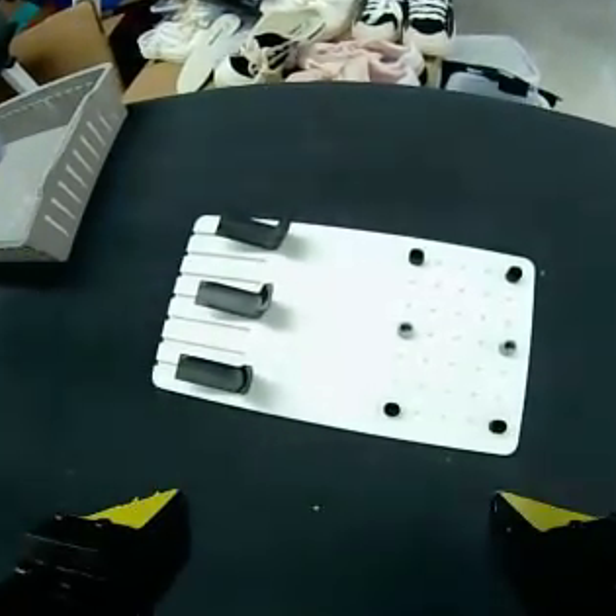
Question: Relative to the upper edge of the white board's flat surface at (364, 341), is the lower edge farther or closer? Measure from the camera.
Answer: Closer

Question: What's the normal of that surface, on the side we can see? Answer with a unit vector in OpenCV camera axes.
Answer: (-0.19, -0.29, -0.94)

